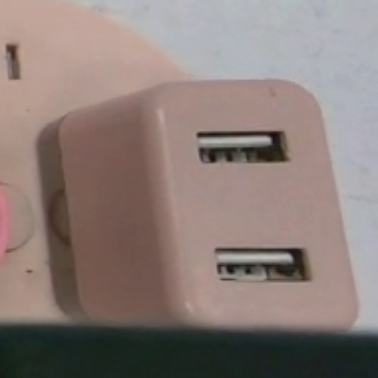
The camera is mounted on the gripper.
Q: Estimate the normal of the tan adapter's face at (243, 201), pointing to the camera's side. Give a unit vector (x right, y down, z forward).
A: (0.48, -0.17, -0.86)
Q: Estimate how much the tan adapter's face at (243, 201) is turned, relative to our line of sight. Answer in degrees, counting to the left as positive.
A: -32
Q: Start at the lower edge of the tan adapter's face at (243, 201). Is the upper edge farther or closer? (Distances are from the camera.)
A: Farther
